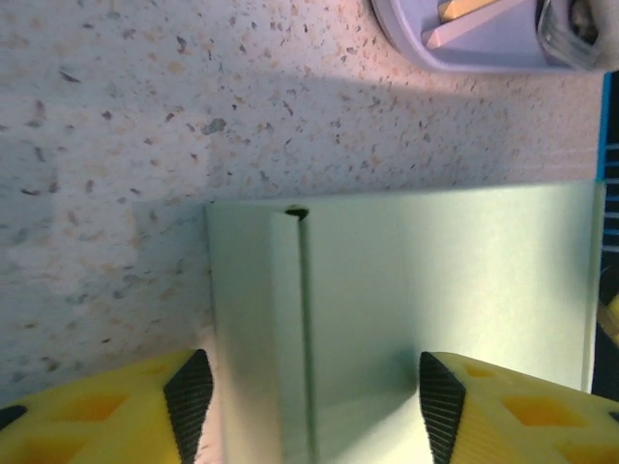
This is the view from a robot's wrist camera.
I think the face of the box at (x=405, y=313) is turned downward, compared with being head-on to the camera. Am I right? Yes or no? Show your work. Normal (right, down, forward): (0.57, 0.08, -0.82)
Result: yes
